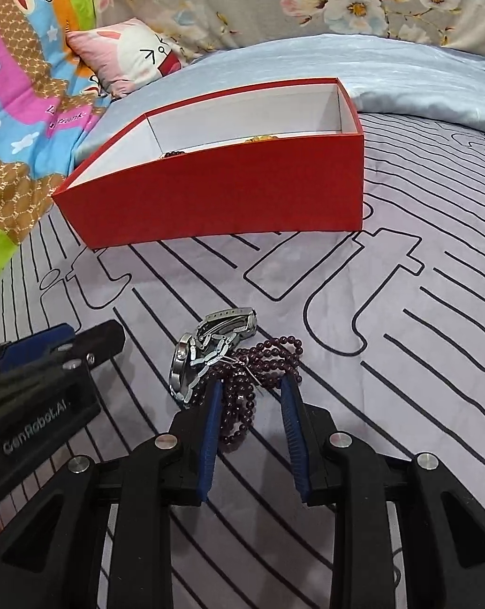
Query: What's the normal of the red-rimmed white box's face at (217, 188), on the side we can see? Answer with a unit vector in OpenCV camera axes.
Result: x=-0.18, y=0.84, z=-0.52
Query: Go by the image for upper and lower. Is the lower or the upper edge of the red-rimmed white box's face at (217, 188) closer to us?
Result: Upper.
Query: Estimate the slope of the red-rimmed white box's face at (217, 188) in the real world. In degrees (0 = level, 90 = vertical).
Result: 89 degrees.
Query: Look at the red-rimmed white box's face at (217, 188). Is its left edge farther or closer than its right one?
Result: Farther.
